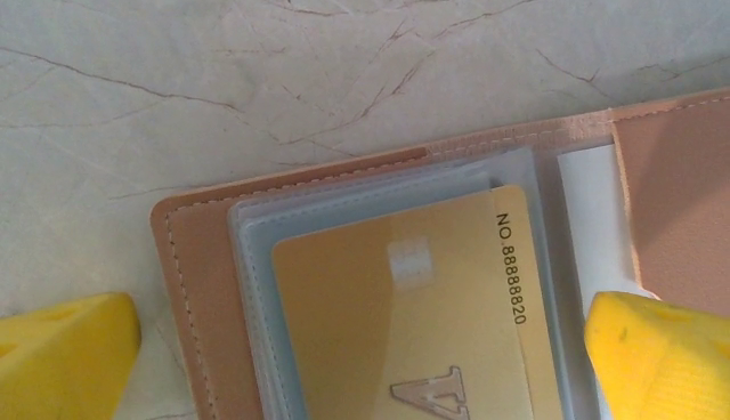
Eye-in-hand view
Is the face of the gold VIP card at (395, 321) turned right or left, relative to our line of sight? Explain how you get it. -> Normal (right, down, forward): x=0.18, y=0.19, z=-0.97
Result: right
